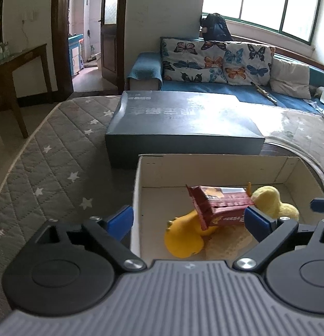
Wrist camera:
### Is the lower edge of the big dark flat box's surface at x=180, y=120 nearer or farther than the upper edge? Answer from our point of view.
Nearer

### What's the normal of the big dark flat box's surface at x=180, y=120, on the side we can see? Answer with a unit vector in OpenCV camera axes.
x=0.01, y=-0.72, z=-0.69

